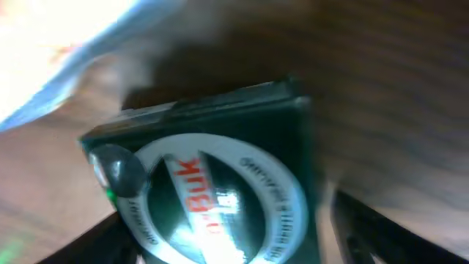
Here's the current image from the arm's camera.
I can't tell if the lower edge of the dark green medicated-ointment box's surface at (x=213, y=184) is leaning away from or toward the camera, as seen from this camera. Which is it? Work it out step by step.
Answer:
Normal (right, down, forward): x=-0.10, y=0.37, z=-0.92
Result: away from the camera
